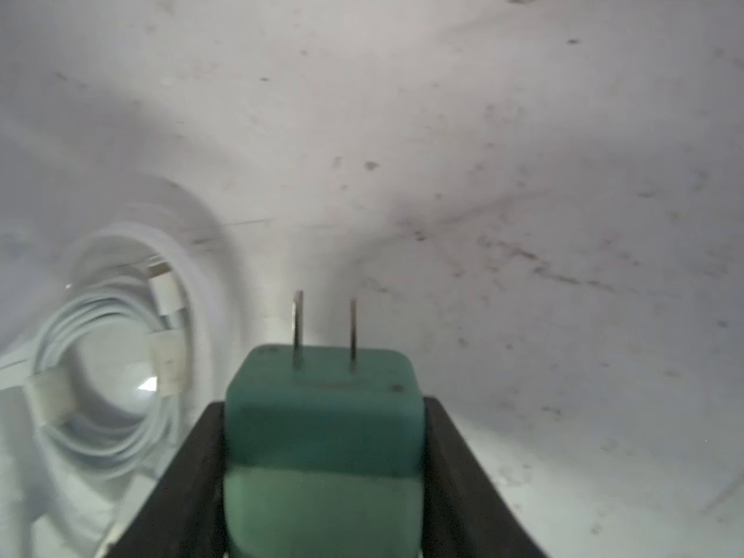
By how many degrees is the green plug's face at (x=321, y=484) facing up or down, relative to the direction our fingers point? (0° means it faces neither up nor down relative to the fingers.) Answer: up by 26 deg
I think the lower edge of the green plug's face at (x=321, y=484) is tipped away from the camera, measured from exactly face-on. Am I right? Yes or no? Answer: yes
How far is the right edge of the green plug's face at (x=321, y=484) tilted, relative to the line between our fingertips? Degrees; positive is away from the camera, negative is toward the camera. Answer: -5
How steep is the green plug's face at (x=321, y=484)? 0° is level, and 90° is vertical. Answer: 9 deg
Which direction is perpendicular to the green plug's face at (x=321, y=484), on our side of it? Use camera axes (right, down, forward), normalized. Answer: x=0.05, y=0.19, z=-0.98
